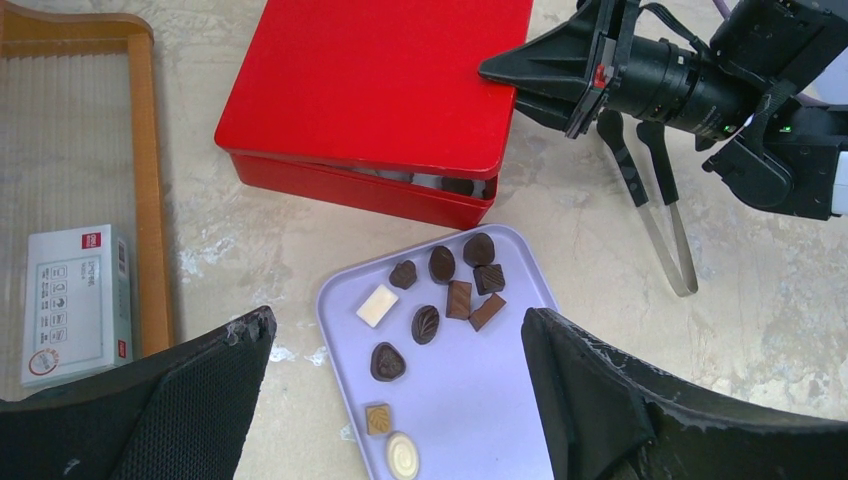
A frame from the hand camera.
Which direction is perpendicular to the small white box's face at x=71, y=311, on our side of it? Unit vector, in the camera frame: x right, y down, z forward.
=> x=0.19, y=-0.37, z=-0.91
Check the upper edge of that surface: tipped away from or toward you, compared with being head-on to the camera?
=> away
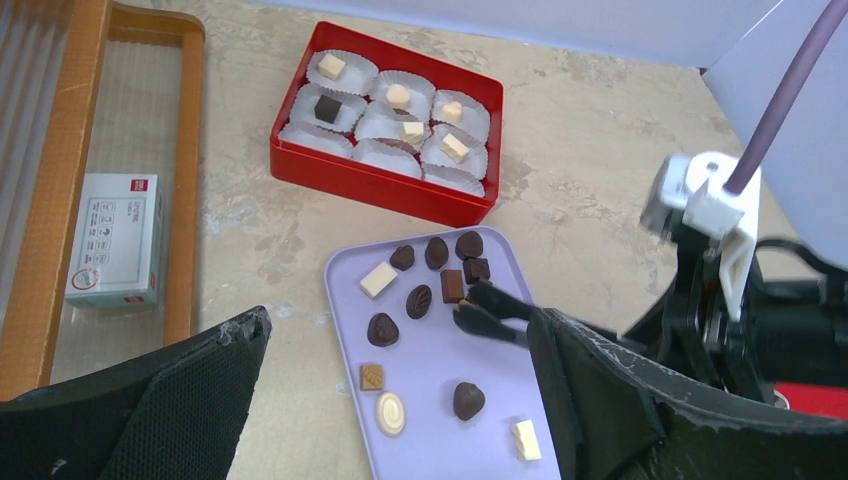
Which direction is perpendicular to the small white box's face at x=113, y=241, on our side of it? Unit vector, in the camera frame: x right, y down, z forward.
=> x=0.30, y=-0.44, z=-0.85
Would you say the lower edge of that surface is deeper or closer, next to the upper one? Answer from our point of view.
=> closer
